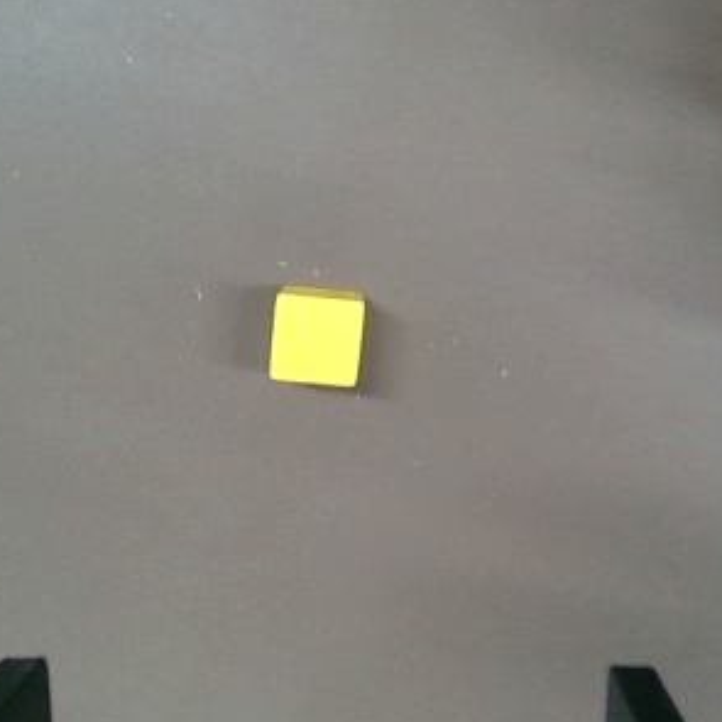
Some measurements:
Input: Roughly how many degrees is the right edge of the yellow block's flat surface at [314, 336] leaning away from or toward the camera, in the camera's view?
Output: 7 deg toward the camera
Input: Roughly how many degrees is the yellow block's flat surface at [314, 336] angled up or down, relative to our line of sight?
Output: 5 deg down
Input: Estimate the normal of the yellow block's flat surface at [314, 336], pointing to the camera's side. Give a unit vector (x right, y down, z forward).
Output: (-0.07, 0.12, -0.99)
